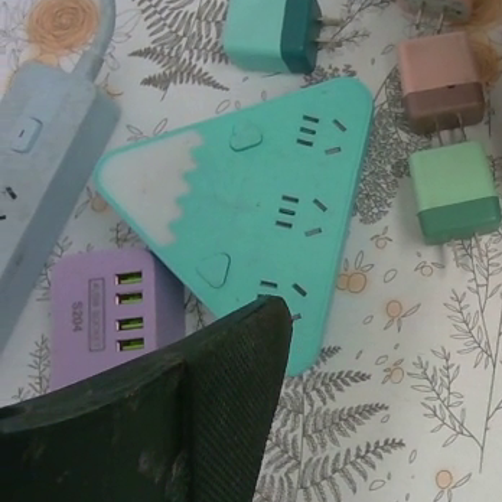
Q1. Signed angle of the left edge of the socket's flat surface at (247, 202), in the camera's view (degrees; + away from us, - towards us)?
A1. 7

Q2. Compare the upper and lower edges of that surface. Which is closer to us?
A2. Lower.

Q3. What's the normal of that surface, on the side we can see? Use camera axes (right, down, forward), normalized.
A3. x=-0.12, y=-0.16, z=-0.98

